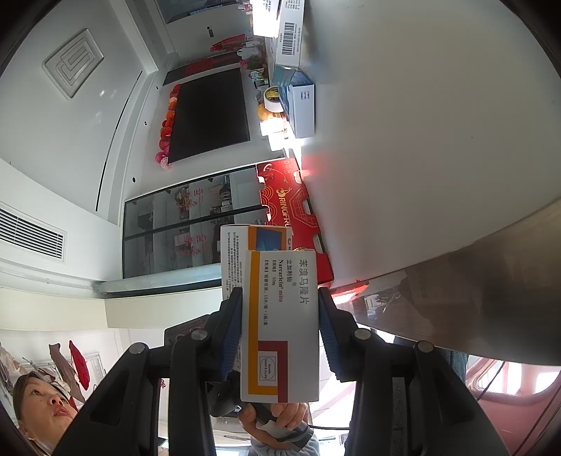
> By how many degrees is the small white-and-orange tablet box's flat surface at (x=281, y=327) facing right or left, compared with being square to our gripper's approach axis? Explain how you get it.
Normal (right, down, forward): (0.00, -0.43, -0.90)
Fingers: (0.00, -0.22, 0.98)
Result: 1 deg left
